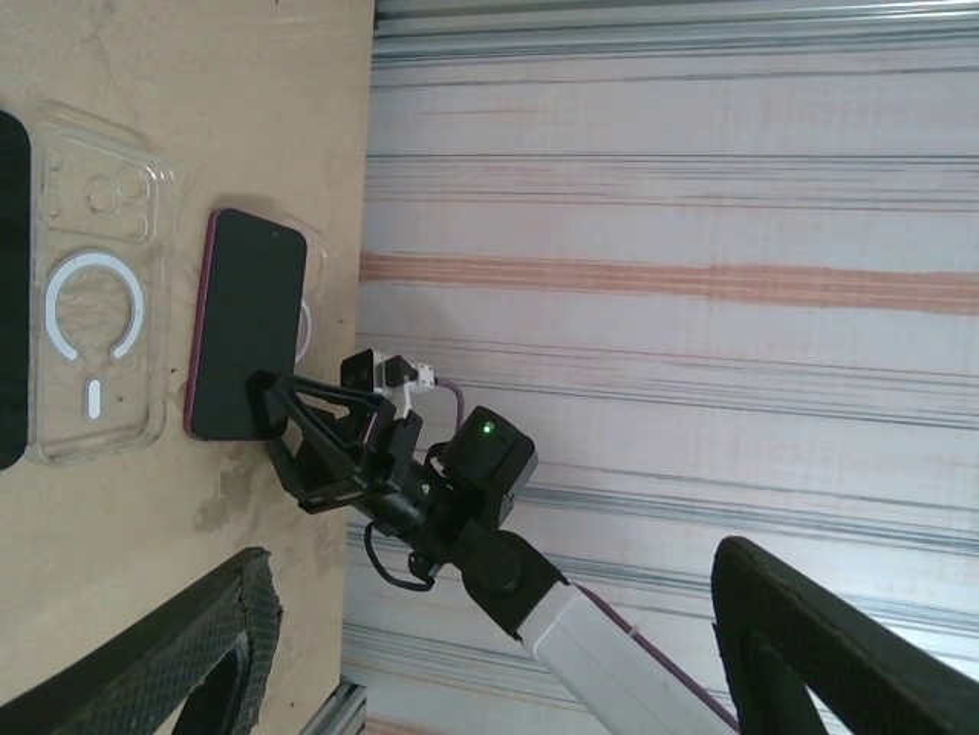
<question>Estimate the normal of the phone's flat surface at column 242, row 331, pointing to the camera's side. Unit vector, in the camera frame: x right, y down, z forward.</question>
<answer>(0.91, 0.04, -0.42)</answer>
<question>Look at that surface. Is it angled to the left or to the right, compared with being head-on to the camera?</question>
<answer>to the right</answer>
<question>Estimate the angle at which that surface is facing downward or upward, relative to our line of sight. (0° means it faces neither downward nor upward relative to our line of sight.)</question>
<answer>1 degree downward</answer>
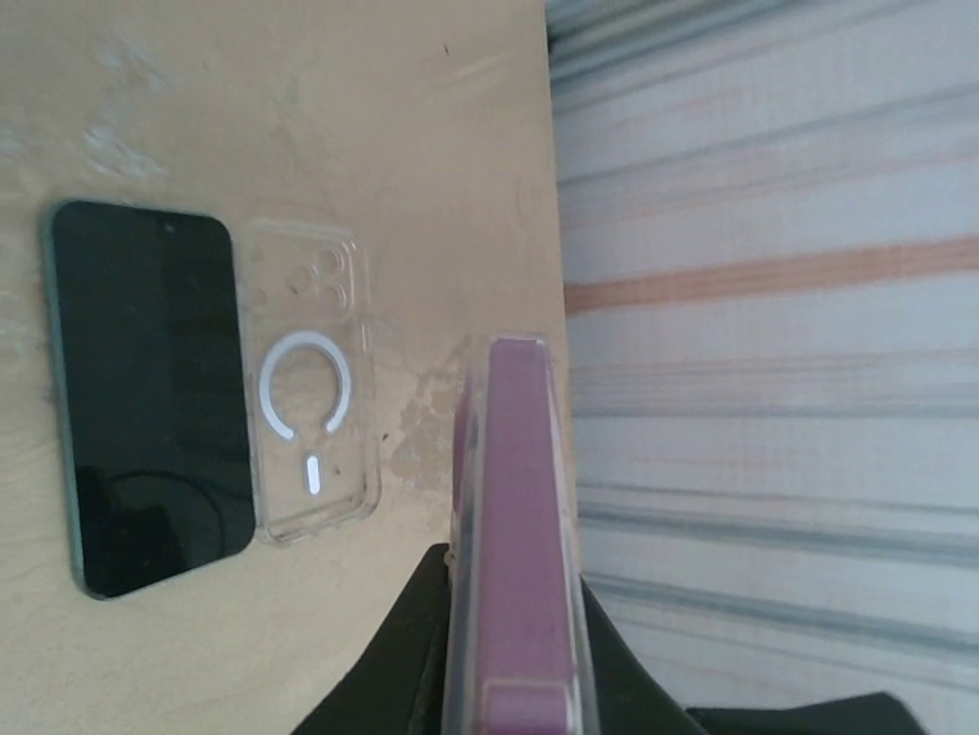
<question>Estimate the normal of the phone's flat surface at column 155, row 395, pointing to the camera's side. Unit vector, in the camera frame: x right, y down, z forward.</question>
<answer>(0.82, -0.02, -0.57)</answer>
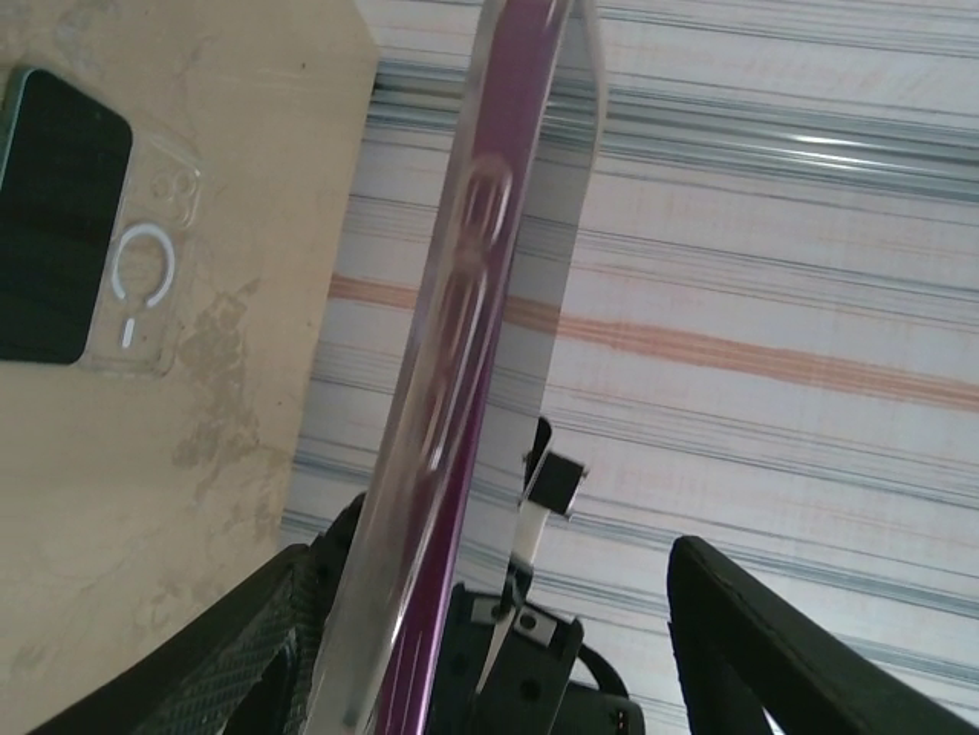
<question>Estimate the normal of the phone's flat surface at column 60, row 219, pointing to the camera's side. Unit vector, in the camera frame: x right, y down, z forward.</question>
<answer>(0.97, 0.20, -0.15)</answer>
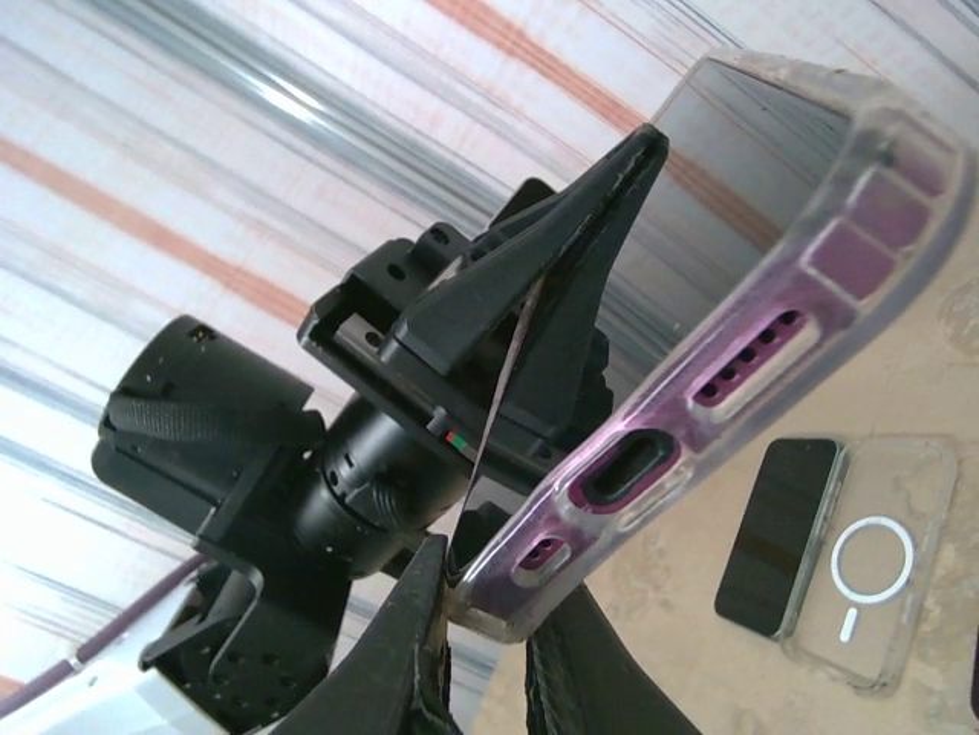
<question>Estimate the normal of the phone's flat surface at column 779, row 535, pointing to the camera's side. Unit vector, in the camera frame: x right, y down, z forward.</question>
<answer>(-0.86, -0.46, -0.21)</answer>
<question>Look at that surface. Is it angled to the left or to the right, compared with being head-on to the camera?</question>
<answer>to the left</answer>
